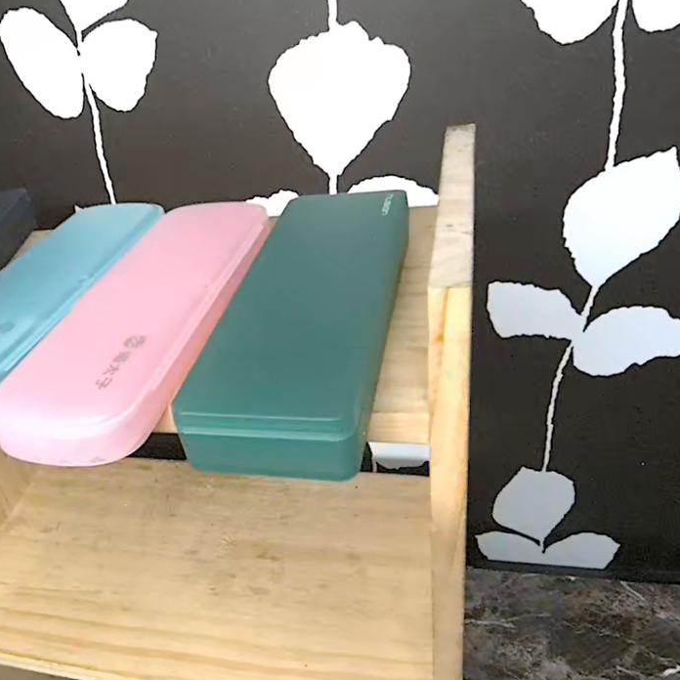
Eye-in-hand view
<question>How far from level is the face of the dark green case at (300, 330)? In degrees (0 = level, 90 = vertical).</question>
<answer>0 degrees</answer>
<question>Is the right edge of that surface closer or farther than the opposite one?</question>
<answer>Closer</answer>
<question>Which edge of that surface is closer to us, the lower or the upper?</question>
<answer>Lower</answer>
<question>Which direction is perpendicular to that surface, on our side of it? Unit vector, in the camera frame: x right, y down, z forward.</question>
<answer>[-0.09, -0.84, -0.53]</answer>
